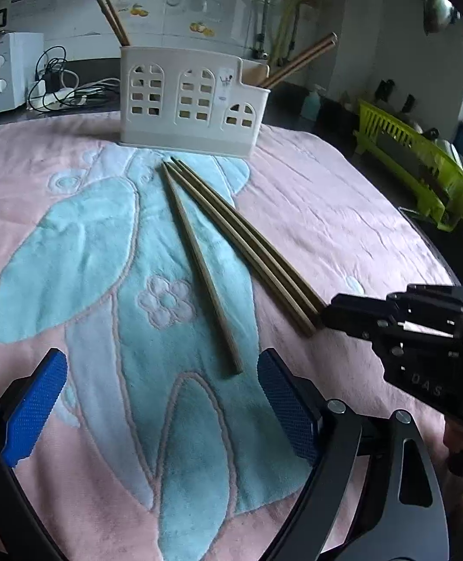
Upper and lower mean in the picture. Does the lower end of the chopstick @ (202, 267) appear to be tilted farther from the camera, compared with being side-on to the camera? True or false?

False.

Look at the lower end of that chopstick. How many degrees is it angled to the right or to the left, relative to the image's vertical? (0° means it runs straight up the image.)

21° right.

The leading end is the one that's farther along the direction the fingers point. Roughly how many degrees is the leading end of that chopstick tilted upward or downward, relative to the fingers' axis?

36° up.

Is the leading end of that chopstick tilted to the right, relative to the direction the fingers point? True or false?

False.

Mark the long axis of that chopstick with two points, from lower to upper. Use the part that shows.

(239, 372) and (160, 163)

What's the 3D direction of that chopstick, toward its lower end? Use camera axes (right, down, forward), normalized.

[0.34, 0.77, -0.54]

